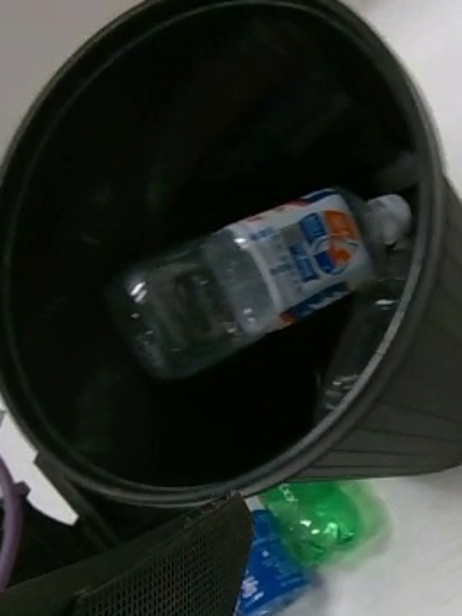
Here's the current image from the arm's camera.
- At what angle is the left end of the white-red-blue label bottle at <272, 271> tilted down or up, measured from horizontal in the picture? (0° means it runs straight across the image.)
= 26 deg down
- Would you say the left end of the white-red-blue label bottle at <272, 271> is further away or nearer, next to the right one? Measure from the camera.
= nearer
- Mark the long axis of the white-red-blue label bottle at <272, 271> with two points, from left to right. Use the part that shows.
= <129, 342> and <407, 204>
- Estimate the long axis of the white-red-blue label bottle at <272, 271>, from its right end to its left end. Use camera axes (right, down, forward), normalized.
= [-0.83, 0.46, -0.31]
